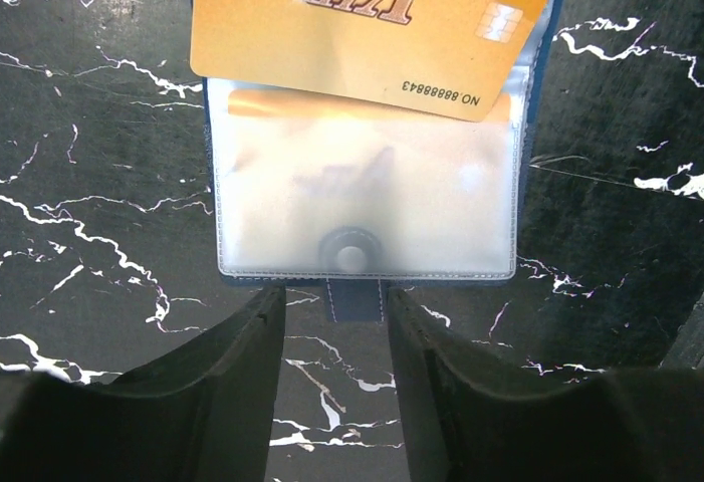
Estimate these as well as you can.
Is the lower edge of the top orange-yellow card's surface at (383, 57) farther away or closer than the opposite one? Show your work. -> Normal (right, down, forward): (0.10, 0.63, -0.77)
Result: Farther away
